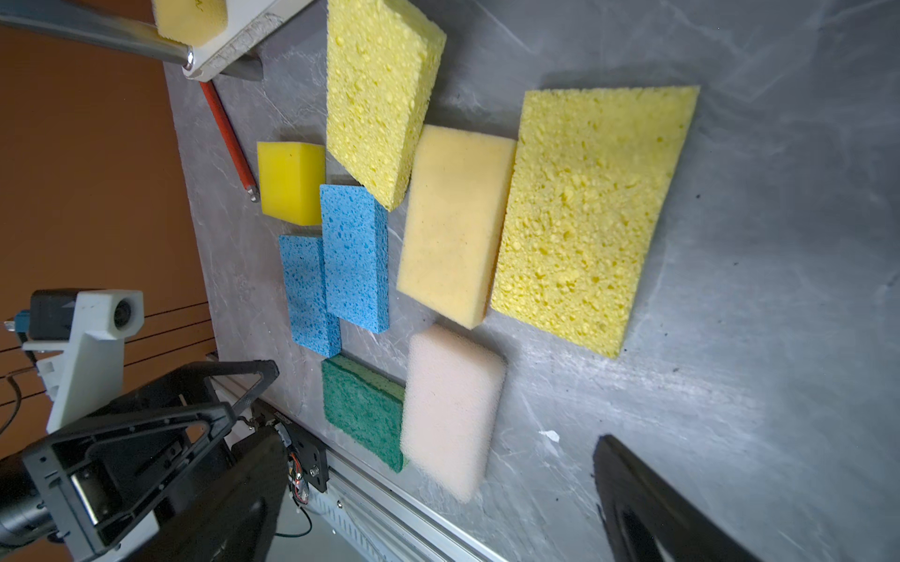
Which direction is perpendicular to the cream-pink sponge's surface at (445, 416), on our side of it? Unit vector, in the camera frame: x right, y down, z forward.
x=-0.57, y=0.19, z=-0.80

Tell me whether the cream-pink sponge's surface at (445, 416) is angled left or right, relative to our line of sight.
Left.

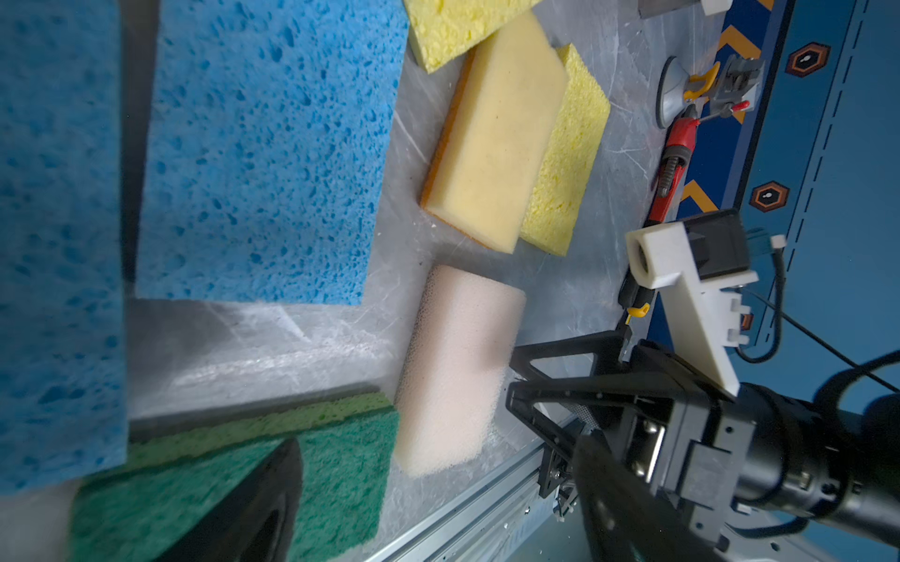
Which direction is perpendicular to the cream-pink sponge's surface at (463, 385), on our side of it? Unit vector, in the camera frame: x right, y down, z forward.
x=0.67, y=0.20, z=-0.72

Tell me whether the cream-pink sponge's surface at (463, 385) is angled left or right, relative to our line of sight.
Right.

